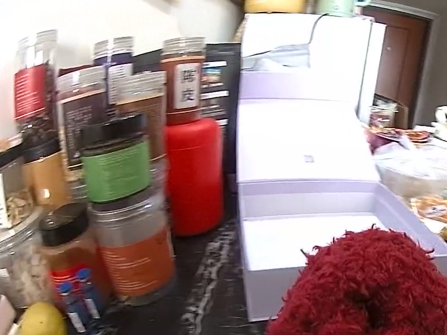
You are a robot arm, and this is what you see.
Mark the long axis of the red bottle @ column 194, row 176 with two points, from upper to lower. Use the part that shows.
column 192, row 119 and column 200, row 234
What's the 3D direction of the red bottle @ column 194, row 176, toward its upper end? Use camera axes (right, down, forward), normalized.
x=-0.05, y=-0.96, z=-0.27
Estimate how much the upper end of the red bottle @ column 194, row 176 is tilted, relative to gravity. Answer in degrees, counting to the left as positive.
1
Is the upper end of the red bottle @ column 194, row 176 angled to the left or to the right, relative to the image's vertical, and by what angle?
4 degrees left
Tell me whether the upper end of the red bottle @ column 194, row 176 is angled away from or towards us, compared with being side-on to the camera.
towards
